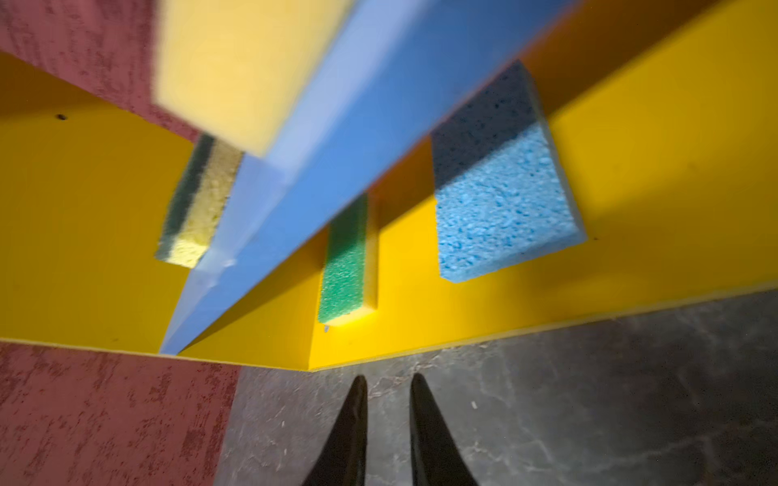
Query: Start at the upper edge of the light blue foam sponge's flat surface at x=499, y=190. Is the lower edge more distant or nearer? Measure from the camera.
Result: Nearer.
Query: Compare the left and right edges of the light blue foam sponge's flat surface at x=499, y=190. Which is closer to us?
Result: Right.
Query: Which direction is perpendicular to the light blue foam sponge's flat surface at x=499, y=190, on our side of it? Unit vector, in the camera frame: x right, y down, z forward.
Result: [-0.77, -0.31, -0.56]
